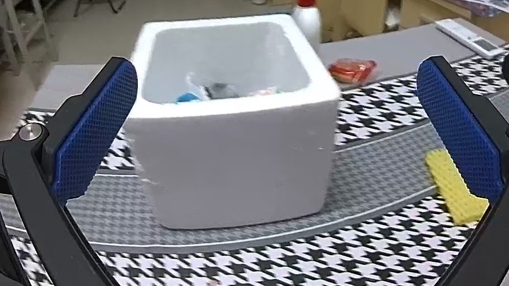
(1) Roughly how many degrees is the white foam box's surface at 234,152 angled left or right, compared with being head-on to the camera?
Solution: 9 degrees right.
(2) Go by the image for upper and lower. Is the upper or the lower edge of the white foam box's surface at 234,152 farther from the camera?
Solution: Lower.
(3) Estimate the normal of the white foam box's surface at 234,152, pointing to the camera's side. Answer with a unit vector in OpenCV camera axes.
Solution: [0.16, 0.68, -0.72]
